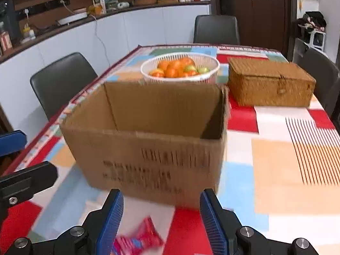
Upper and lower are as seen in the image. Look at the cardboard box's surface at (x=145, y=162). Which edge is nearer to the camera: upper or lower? The upper edge
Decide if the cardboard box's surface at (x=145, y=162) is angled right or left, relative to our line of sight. Left
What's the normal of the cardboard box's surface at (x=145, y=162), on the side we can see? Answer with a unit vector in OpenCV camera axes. (-0.27, 0.61, -0.75)
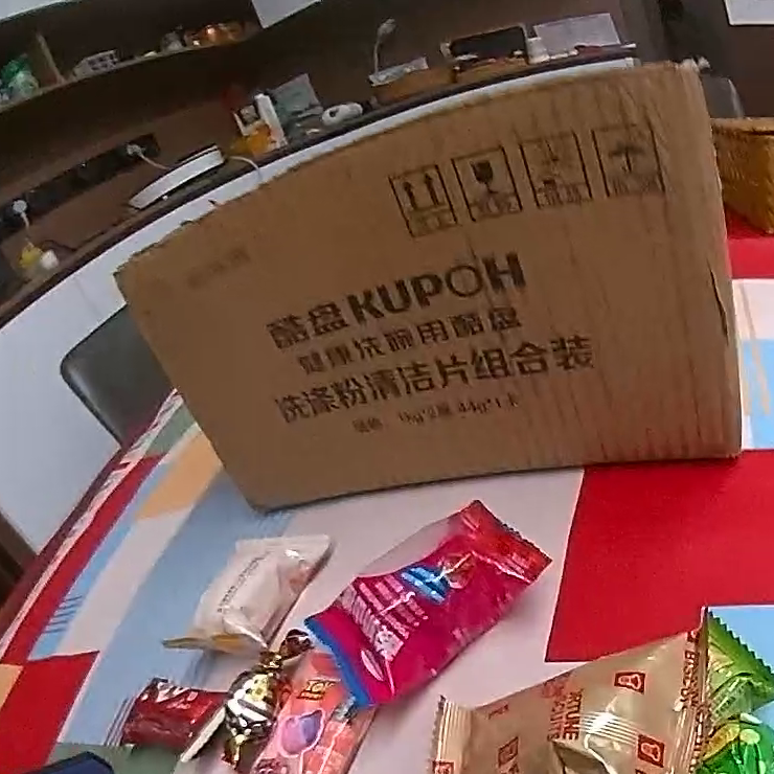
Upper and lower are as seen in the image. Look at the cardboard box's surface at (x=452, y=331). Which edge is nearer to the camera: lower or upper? The upper edge
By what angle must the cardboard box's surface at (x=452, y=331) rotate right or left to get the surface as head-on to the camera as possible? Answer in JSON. {"turn": "right", "degrees": 19}
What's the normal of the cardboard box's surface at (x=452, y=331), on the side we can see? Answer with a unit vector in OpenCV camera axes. (-0.35, 0.52, -0.78)
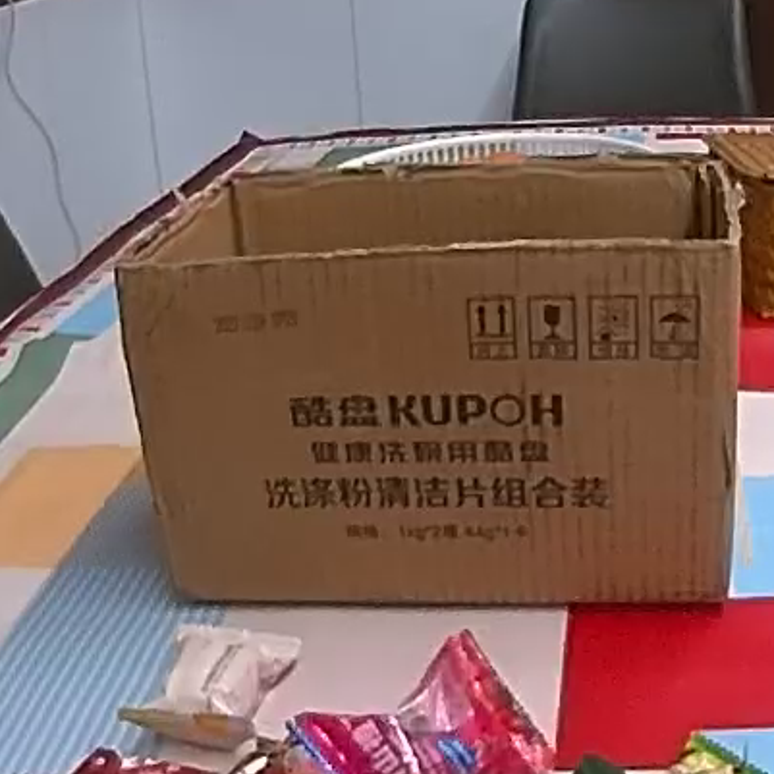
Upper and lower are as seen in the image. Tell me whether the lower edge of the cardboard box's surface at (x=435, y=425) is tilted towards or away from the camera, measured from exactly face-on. Away
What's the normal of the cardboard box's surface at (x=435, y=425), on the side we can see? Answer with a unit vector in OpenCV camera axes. (-0.21, 0.41, -0.89)
